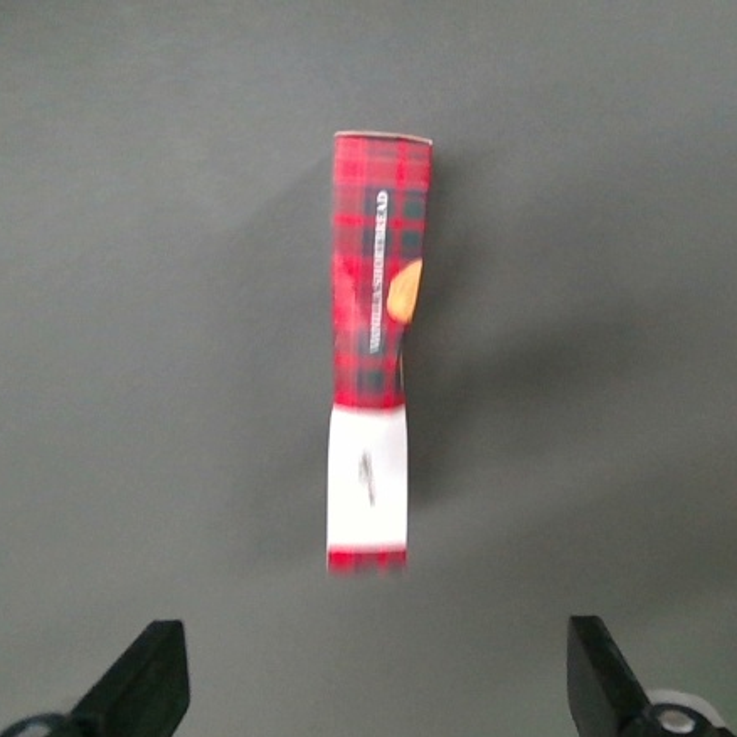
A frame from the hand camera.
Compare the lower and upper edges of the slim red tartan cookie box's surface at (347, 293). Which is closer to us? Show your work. Normal (right, down, forward): [0.05, 0.27, -0.96]
Result: Upper.
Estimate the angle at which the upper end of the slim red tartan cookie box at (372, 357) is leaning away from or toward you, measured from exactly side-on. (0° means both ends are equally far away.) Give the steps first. Ends: upper (381, 133); lower (363, 572)
Axis, lower to upper (right, down, forward): [0.04, -0.96, -0.27]
Result: Toward by 17 degrees.
